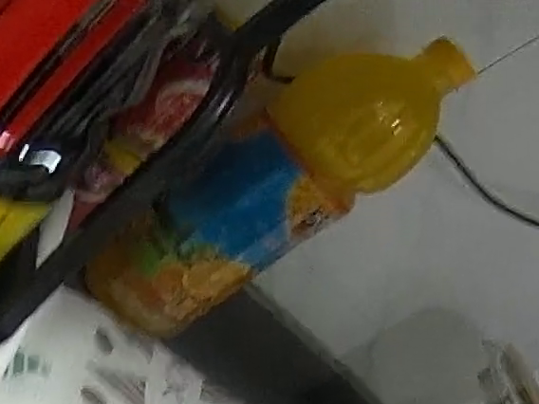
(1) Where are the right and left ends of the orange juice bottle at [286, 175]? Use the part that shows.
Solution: [462, 51] and [114, 315]
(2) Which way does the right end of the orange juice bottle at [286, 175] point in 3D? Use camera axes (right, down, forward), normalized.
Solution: (0.76, -0.63, -0.13)
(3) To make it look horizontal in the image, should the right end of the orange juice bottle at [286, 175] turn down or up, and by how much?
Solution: turn it 37° down
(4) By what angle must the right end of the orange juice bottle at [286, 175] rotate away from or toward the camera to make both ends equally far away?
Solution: turn it 6° away from the camera
